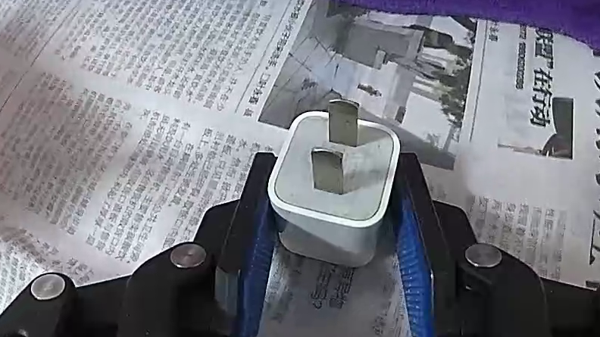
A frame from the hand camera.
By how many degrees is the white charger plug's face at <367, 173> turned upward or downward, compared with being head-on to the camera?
Up by 27°
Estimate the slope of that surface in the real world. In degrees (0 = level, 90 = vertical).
5°
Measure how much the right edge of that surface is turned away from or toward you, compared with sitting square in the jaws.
Away by 2°
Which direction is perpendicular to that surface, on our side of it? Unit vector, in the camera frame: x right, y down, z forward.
(-0.03, -0.46, -0.89)
